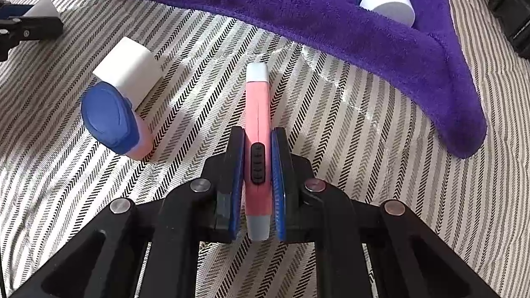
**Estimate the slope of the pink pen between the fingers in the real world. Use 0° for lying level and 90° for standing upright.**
4 degrees.

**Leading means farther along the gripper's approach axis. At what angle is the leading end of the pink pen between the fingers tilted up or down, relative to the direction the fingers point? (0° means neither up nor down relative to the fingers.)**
Up by 45 degrees.

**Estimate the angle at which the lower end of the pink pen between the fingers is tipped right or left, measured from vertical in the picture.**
0 degrees.

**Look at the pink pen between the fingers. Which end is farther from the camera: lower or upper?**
Upper.

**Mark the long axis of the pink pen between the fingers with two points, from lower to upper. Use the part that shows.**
x=257, y=240 and x=258, y=63

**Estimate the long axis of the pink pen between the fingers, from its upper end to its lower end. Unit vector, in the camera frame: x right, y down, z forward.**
(0.01, 0.98, -0.22)

